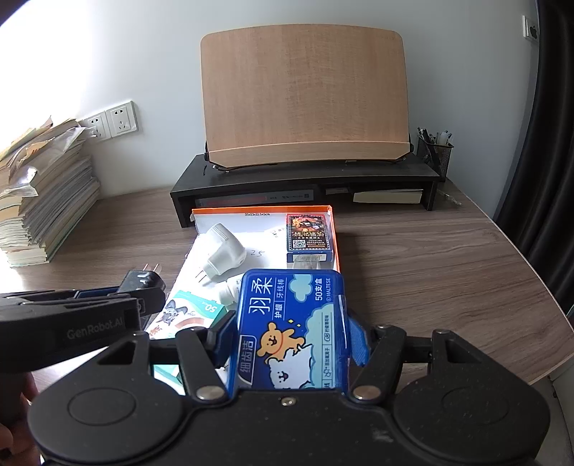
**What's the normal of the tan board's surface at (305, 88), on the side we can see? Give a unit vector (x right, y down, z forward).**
x=0.01, y=0.36, z=-0.93

